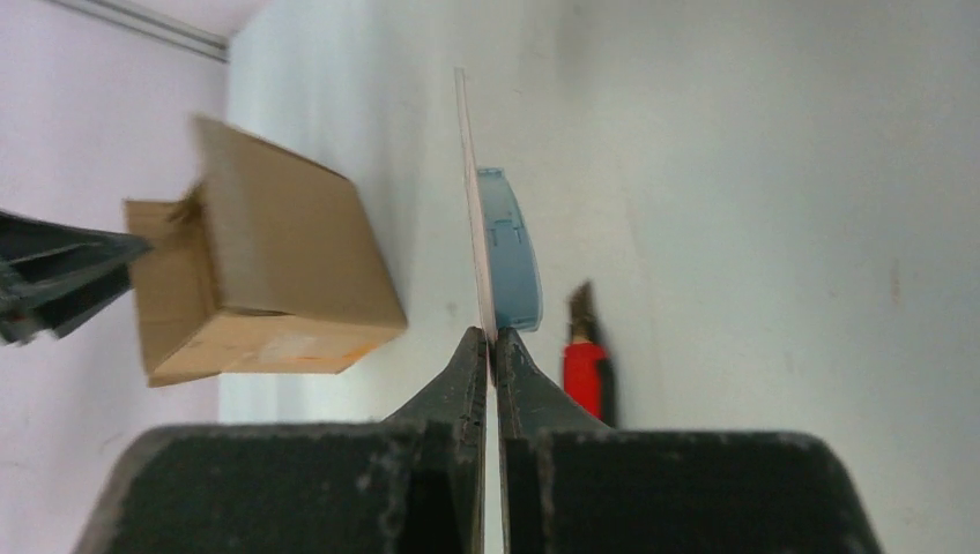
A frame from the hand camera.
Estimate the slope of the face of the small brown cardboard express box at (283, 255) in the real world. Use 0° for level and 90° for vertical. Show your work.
Normal (right, down, forward): [0.67, -0.57, -0.48]
Up: [-0.67, -0.05, -0.74]
Result: 86 degrees.
